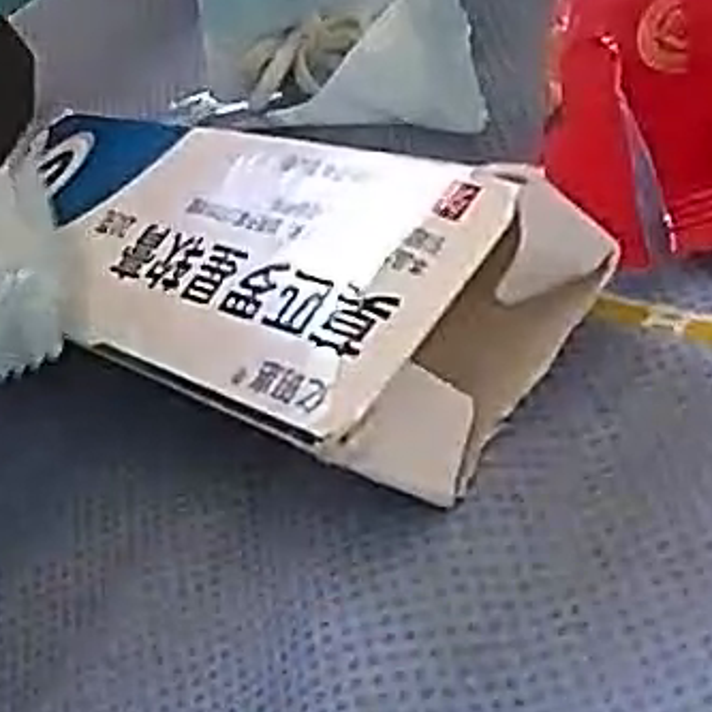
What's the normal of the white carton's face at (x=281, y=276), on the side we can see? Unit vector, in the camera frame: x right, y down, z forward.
(-0.51, -0.60, -0.62)
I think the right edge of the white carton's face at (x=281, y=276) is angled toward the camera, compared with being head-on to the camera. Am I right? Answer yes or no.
Yes.
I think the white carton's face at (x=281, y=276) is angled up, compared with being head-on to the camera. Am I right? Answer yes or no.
Yes.
